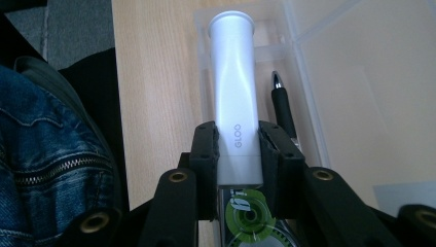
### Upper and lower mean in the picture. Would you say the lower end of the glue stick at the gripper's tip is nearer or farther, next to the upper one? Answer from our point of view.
Nearer.

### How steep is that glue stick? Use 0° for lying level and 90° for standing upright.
2 deg.

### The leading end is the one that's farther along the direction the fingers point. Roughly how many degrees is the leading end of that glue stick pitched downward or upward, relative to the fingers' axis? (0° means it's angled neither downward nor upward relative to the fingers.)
57 deg upward.

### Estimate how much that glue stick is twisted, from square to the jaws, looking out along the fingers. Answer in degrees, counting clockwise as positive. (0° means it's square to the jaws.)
-3

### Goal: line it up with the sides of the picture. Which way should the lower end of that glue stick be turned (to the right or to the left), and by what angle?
Turn it 3 deg to the left.

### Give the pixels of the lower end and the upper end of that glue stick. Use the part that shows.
(240, 187) and (229, 11)

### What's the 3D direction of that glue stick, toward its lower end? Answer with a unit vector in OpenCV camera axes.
[0.03, 0.97, -0.26]

